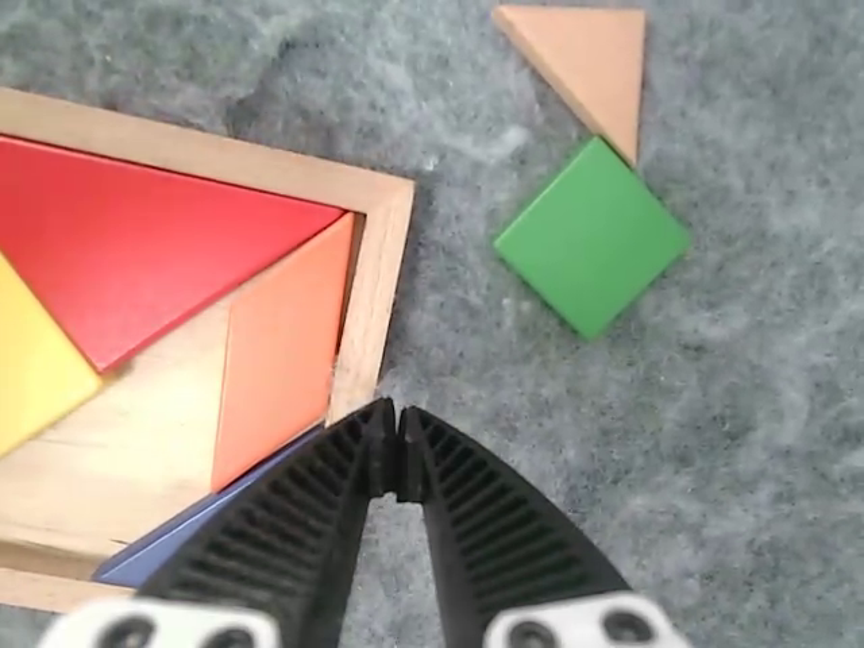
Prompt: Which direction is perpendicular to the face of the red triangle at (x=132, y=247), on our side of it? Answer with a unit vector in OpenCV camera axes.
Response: (0.08, 0.17, -0.98)

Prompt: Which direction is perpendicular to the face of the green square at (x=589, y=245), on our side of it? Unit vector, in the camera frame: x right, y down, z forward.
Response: (0.06, 0.17, -0.98)

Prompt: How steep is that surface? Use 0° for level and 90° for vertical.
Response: 1°

